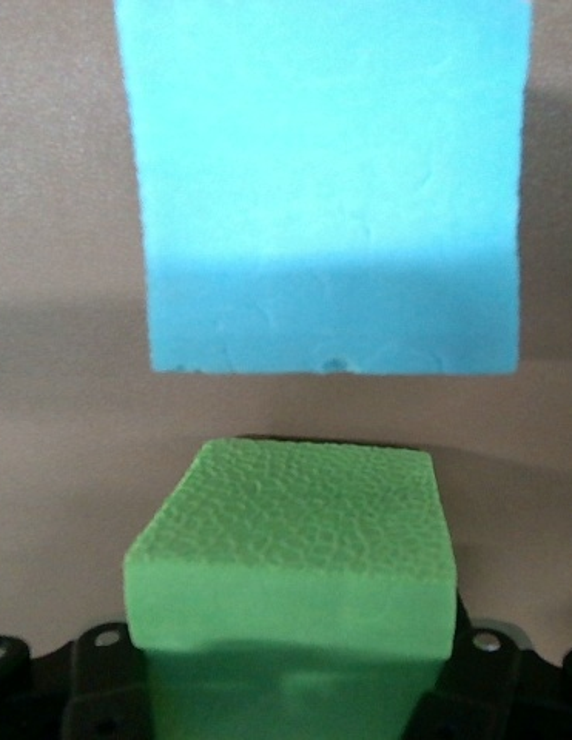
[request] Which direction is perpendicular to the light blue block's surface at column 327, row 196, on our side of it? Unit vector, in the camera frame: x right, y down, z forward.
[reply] (-0.16, 0.26, -0.95)
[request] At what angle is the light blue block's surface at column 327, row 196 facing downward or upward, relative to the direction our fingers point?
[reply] 10° downward
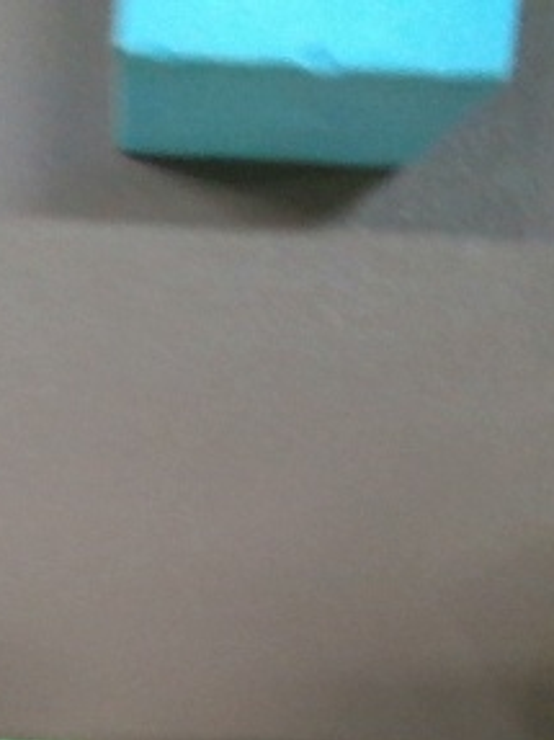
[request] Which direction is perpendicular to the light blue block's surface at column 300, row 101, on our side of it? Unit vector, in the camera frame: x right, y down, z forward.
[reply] (-0.08, 0.99, -0.06)
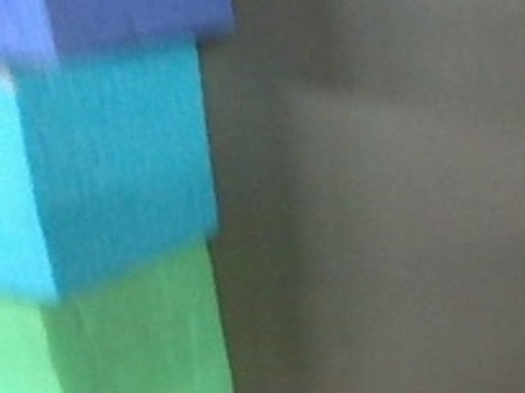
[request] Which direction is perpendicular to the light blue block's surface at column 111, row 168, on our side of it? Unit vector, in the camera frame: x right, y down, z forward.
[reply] (0.81, 0.16, -0.56)
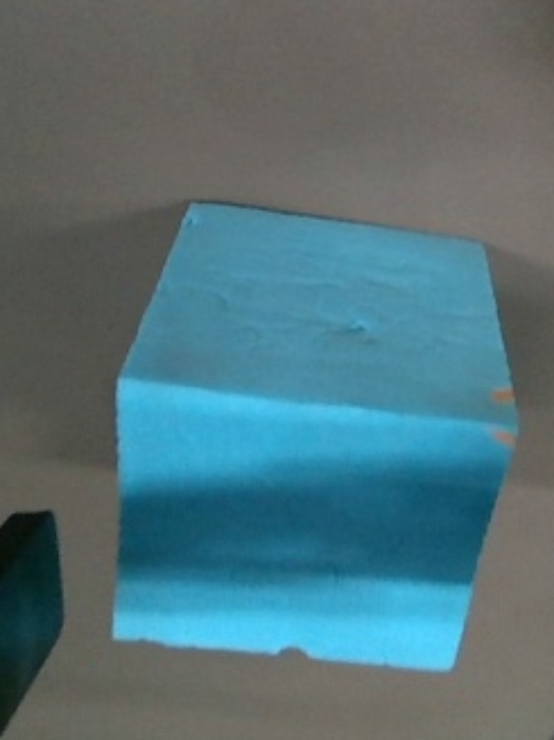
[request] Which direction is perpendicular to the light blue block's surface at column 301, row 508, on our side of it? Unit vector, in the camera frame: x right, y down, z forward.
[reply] (-0.11, 0.59, -0.80)
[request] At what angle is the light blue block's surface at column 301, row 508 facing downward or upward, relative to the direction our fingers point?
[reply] 19° downward
